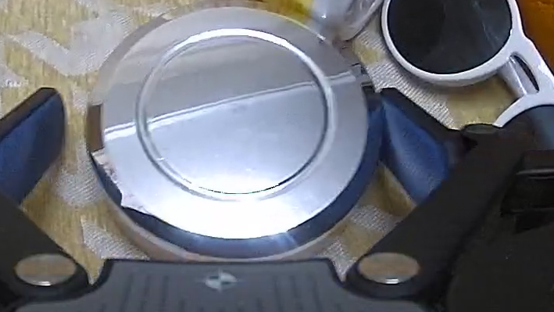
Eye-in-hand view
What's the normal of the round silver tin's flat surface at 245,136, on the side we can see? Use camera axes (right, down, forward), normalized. [0.05, -0.37, -0.93]
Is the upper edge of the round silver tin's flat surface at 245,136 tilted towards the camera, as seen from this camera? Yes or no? No
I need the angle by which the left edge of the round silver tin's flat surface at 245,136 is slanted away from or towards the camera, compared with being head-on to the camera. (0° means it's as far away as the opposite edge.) 0°
